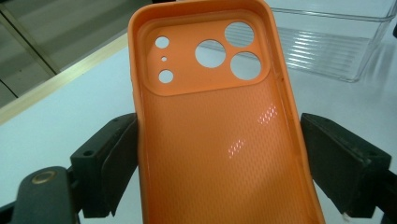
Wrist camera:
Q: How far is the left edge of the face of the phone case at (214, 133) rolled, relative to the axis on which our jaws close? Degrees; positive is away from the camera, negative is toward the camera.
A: -2
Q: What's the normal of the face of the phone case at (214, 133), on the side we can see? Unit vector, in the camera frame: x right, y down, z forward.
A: x=0.03, y=-0.22, z=-0.98
